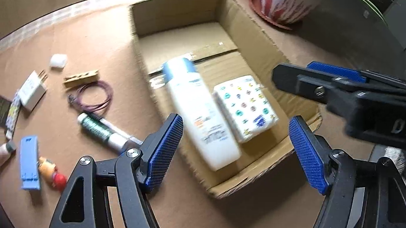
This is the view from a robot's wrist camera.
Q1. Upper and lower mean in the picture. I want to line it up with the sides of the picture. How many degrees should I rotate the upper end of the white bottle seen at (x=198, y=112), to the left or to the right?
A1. turn it 27° right

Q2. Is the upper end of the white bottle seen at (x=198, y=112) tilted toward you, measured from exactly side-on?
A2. no

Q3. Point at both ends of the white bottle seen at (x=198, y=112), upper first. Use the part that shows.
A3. (x=173, y=58) and (x=227, y=165)

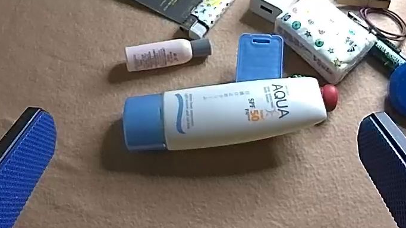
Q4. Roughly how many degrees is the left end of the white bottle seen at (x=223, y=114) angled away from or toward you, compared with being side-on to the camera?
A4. 3° toward

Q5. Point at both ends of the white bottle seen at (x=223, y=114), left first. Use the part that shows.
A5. (x=123, y=128) and (x=323, y=95)

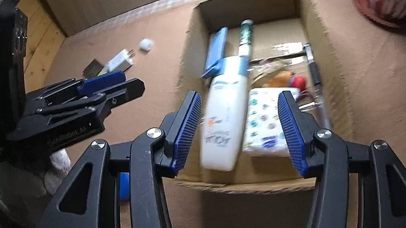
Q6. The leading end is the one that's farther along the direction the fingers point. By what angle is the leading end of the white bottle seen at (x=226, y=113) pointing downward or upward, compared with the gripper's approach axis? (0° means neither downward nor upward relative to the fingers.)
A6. 36° up

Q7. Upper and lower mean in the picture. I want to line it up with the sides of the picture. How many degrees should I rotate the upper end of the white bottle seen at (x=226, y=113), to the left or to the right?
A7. turn it 8° left

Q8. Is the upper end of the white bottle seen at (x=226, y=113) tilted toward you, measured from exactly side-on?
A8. no

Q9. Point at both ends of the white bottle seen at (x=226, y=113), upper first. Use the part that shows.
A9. (x=234, y=55) and (x=217, y=170)

